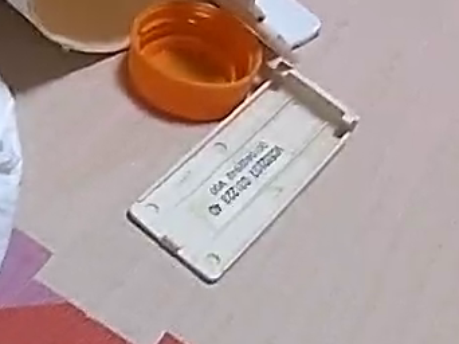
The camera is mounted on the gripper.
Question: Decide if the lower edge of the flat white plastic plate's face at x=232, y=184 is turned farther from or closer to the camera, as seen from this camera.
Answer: Closer.

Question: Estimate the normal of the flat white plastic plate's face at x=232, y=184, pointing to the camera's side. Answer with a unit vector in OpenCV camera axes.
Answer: x=0.27, y=-0.63, z=-0.73

